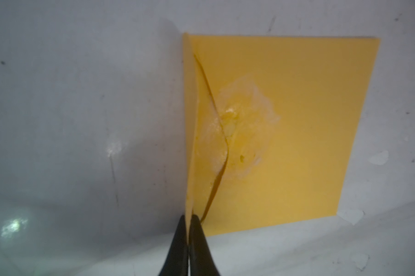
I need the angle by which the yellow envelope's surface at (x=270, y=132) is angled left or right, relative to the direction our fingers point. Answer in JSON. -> {"direction": "right", "degrees": 10}
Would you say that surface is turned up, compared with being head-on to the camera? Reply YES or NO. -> NO
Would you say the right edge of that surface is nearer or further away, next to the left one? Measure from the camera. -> Further away.
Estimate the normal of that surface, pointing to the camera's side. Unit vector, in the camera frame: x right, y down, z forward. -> x=0.27, y=0.29, z=-0.92
